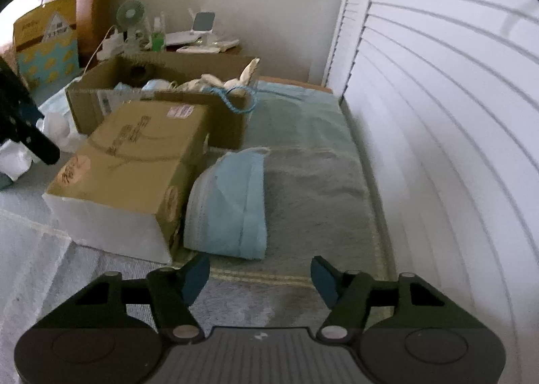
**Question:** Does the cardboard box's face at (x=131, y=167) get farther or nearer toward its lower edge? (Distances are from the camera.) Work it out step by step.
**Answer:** Normal (right, down, forward): [0.16, -0.67, -0.72]
Result: Nearer

